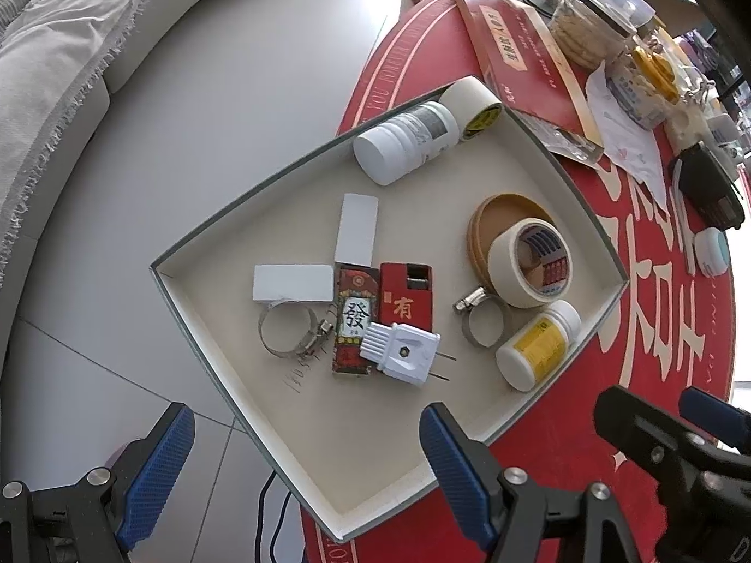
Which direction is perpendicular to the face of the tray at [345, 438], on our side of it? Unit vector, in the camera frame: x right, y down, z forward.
(0.13, -0.21, -0.97)

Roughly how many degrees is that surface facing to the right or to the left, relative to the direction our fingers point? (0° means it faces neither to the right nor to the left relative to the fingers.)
5° left.

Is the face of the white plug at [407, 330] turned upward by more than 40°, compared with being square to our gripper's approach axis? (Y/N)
N

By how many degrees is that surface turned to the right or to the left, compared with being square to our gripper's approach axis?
11° left.

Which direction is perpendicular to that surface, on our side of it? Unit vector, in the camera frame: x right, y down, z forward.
(0.03, -0.26, -0.97)

